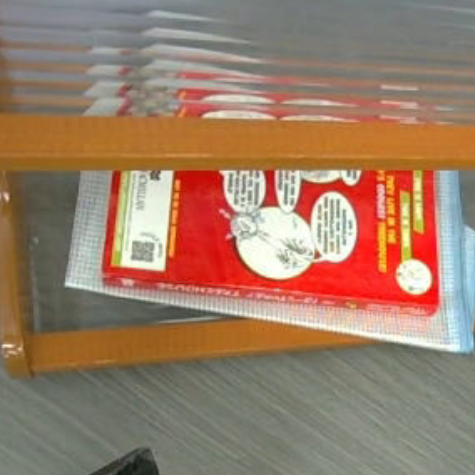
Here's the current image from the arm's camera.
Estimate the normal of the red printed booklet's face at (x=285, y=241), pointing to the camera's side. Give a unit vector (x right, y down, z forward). x=0.10, y=-0.46, z=-0.88
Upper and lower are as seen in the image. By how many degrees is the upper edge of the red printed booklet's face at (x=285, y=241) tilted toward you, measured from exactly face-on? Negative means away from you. -27
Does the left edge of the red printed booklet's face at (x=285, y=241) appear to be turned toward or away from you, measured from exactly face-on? Toward.
